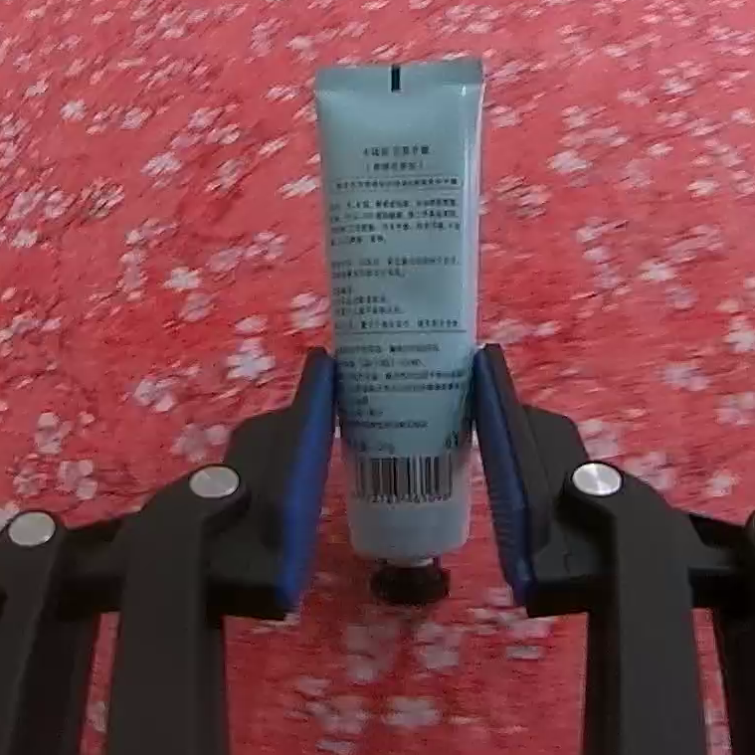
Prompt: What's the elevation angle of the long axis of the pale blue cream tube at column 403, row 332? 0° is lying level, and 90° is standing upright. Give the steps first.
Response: Ends: upper column 389, row 60; lower column 418, row 601
Axis, lower to upper (right, down, forward): [-0.06, -0.94, -0.33]
Up: [0.00, -0.46, -0.89]
Result: 47°

